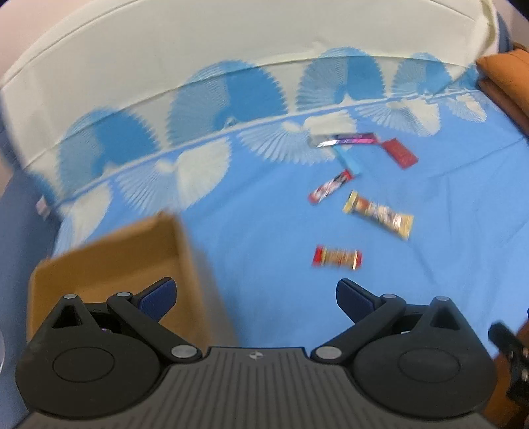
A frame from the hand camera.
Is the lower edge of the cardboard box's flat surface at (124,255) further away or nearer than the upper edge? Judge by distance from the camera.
Further away.
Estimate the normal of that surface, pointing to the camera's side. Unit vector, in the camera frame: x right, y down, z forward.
x=0.31, y=0.75, z=-0.59
